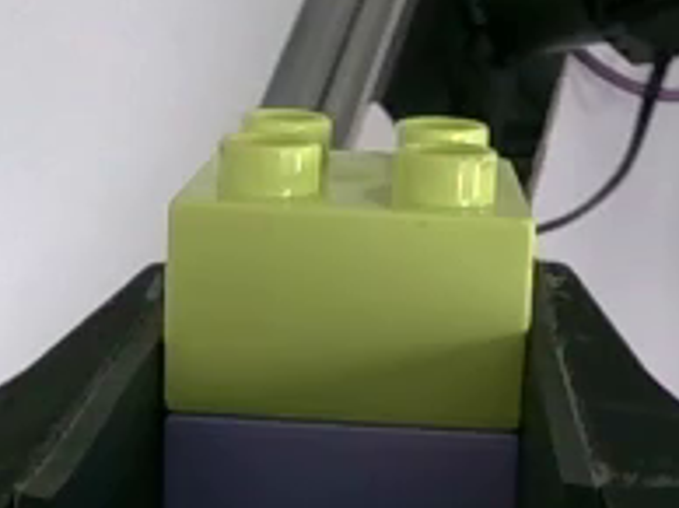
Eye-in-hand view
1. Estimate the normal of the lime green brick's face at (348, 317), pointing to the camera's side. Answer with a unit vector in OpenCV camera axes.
x=-0.06, y=0.16, z=-0.99
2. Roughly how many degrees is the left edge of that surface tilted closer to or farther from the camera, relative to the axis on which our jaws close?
2 degrees farther
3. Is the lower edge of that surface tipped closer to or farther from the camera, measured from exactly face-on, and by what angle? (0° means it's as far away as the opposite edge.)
12 degrees farther
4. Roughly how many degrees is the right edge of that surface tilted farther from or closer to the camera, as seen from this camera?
3 degrees closer
